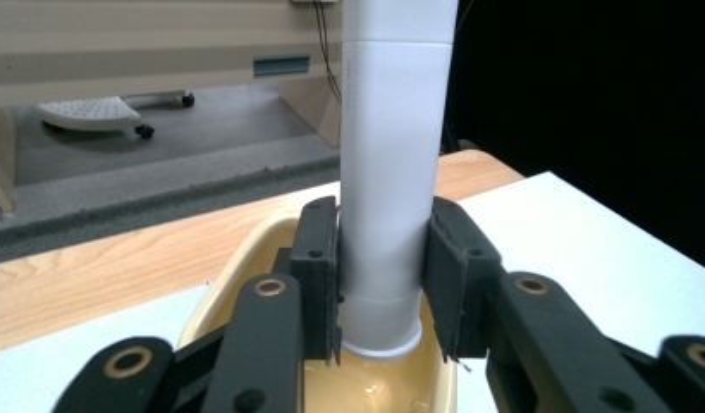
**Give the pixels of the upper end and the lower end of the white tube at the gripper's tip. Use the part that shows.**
(x=397, y=0) and (x=375, y=357)

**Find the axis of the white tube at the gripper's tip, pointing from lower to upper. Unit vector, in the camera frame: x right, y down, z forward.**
[0.03, -0.94, -0.34]

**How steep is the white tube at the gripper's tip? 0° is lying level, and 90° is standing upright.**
75°.

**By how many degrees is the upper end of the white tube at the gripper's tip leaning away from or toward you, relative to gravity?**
Away from me by 14°.

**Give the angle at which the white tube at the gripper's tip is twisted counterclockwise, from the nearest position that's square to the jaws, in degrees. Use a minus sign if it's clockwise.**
-1

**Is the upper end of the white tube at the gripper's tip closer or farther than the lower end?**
Closer.

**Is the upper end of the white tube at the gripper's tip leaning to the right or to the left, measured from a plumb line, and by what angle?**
To the left by 6°.

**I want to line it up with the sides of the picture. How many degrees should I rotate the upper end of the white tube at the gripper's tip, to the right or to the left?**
Turn it to the left by 4°.

